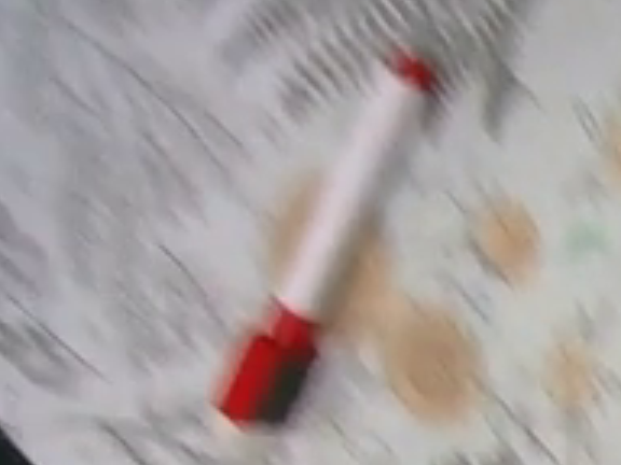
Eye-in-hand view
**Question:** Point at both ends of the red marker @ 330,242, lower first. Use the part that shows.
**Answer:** 243,427 and 417,57

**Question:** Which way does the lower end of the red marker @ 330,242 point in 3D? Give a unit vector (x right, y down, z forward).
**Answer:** [-0.39, 0.87, 0.29]

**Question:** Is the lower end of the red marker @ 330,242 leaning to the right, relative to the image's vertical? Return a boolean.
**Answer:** false

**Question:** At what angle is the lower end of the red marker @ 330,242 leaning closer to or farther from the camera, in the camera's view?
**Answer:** 17° farther

